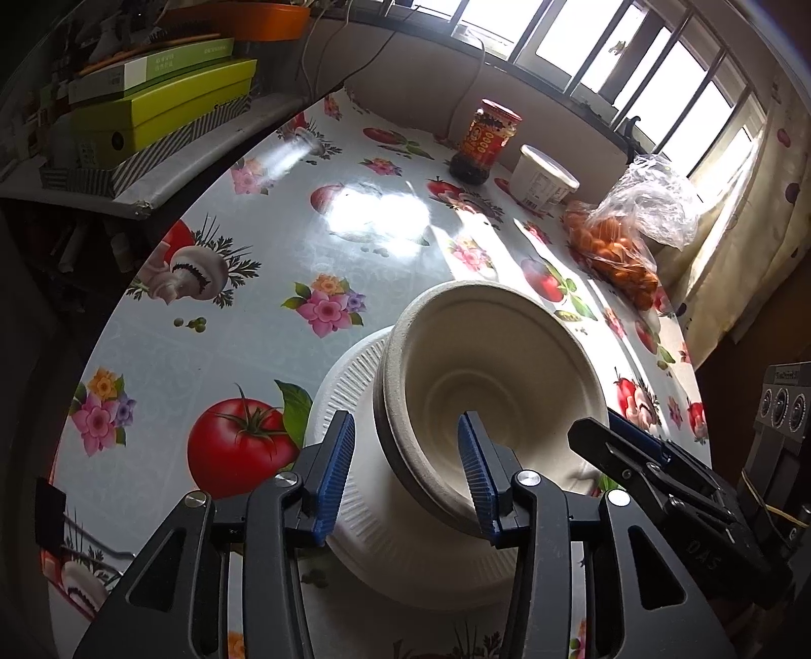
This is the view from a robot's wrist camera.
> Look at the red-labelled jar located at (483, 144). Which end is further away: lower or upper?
Lower.
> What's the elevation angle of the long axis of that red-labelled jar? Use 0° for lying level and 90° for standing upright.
89 degrees.
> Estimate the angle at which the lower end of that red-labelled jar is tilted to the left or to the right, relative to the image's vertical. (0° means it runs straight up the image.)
28 degrees left.
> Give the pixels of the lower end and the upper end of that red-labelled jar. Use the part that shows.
(463, 183) and (503, 105)
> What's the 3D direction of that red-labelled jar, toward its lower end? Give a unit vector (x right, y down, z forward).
x=-0.31, y=0.56, z=0.76
